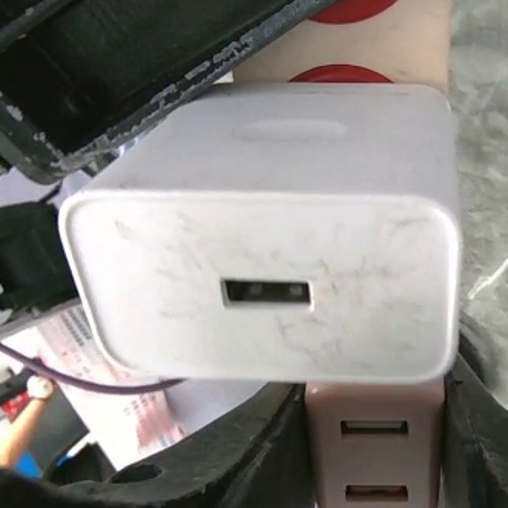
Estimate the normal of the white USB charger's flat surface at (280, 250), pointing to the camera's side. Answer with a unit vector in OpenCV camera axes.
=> [-0.27, 0.44, -0.85]
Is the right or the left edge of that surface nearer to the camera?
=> right
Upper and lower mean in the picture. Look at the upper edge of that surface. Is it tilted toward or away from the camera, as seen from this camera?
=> toward
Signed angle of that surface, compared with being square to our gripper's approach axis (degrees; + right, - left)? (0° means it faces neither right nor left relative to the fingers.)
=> -3
